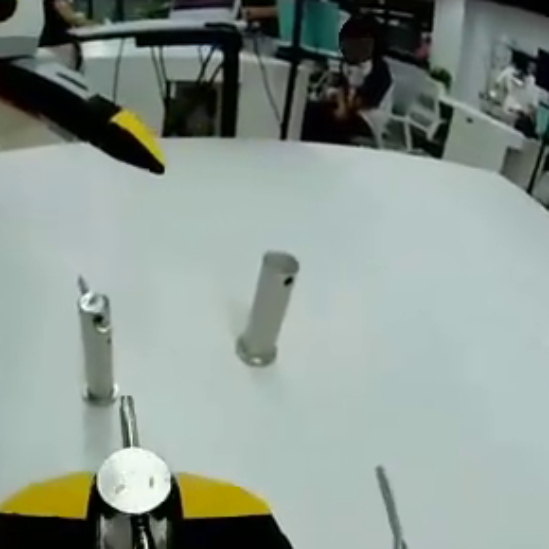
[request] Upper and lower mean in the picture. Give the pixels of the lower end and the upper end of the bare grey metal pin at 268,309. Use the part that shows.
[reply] 251,365 and 283,252
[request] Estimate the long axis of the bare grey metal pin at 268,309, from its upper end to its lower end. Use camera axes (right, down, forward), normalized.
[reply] x=-0.22, y=0.82, z=0.53
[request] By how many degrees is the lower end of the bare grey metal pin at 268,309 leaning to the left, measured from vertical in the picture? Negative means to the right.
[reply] 16
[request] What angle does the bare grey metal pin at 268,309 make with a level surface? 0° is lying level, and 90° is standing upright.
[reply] 89°
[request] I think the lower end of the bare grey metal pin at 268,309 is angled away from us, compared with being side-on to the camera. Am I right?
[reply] yes
